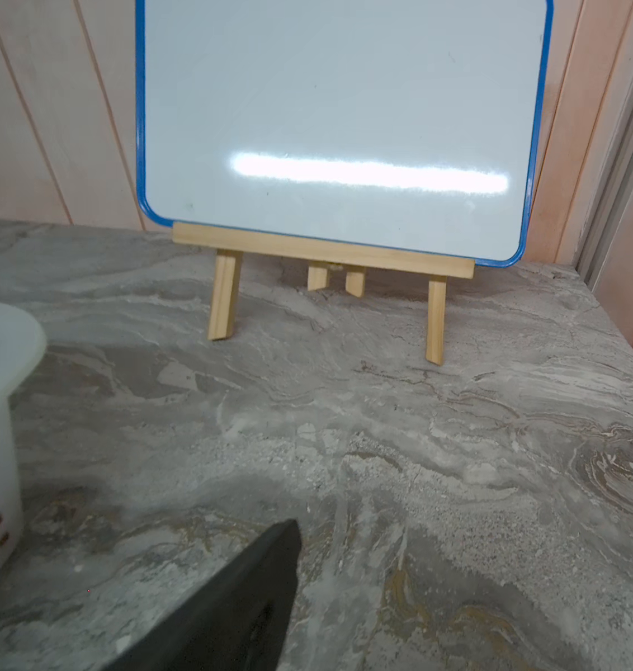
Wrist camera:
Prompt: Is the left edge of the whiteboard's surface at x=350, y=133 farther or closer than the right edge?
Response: farther

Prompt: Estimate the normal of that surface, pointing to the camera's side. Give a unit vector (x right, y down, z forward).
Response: x=-0.35, y=0.09, z=-0.93

